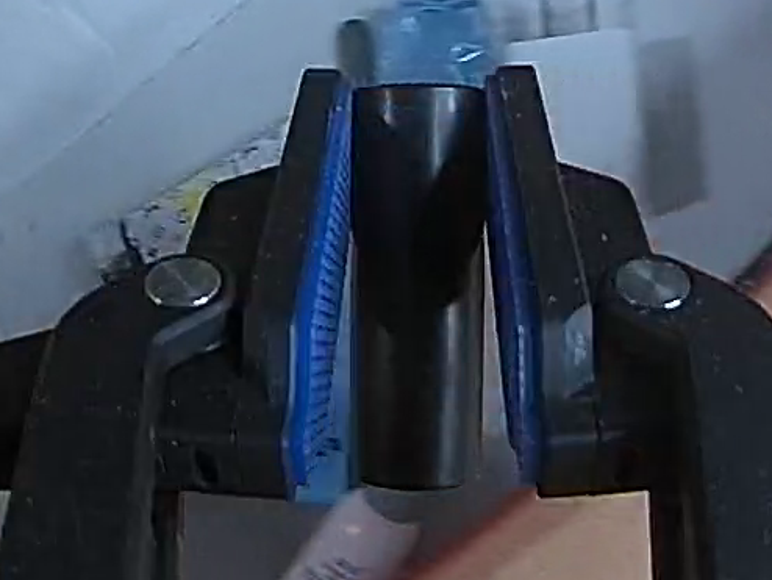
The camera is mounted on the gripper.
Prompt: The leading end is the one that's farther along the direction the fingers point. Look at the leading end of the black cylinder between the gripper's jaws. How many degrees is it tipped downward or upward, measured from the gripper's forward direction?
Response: 59° upward

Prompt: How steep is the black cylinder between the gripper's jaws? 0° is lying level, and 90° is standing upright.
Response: 20°

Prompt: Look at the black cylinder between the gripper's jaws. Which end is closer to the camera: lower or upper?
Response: the upper end

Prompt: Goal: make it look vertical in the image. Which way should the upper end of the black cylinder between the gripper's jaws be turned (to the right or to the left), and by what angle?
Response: turn it 1° to the left

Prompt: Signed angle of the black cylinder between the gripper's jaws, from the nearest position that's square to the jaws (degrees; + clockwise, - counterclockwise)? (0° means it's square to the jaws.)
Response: 1

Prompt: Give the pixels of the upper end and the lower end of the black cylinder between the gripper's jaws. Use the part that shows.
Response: (419, 85) and (413, 490)

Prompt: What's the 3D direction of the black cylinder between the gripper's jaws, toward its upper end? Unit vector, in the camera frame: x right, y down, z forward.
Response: [0.01, -0.98, -0.18]

